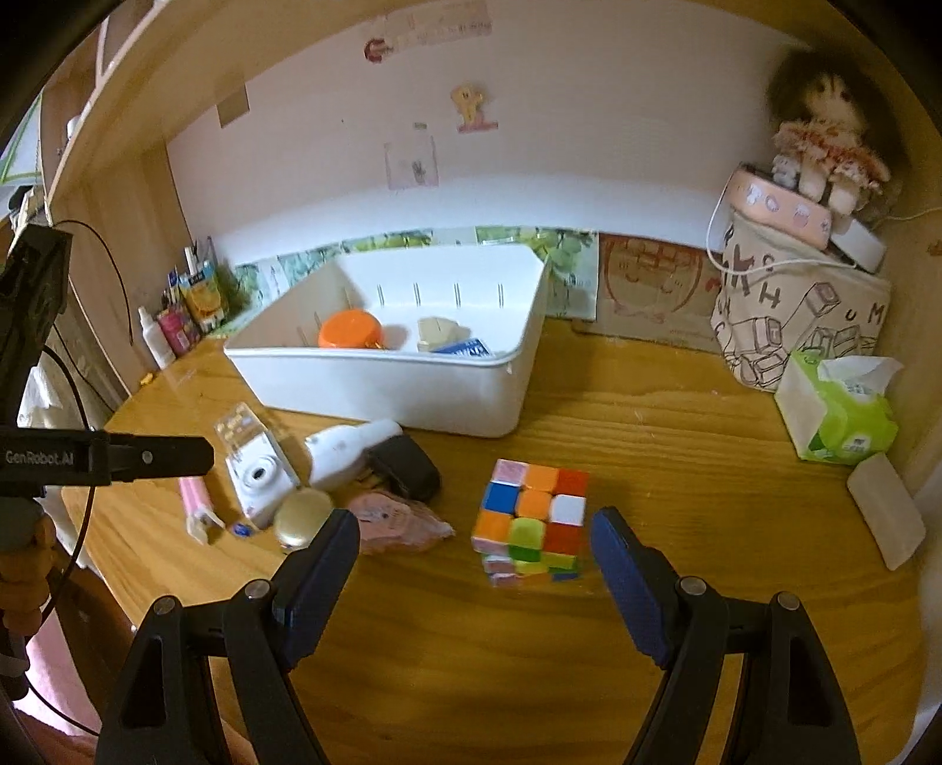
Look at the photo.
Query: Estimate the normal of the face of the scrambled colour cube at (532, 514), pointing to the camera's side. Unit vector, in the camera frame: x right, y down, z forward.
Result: [-0.12, -0.77, -0.63]
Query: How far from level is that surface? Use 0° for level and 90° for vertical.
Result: 0 deg
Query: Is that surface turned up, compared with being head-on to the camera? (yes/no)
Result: Yes
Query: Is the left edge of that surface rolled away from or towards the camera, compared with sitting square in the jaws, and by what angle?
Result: 6 deg away from the camera
